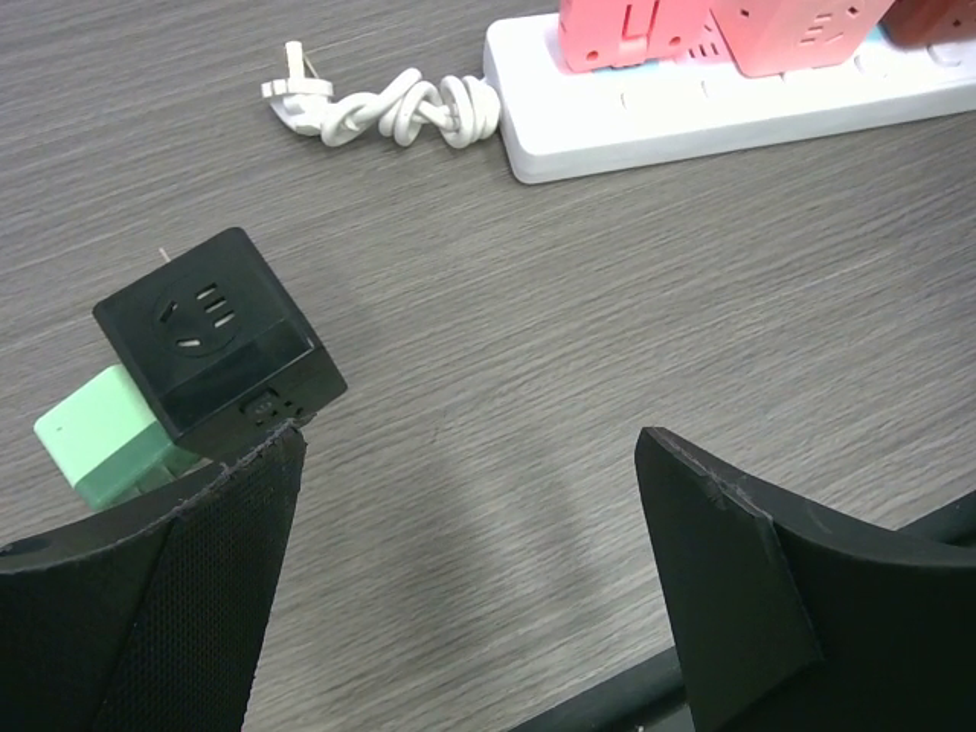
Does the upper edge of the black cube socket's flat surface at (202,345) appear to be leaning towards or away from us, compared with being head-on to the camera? Away
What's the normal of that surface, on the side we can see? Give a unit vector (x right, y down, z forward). [0.05, -0.29, -0.96]
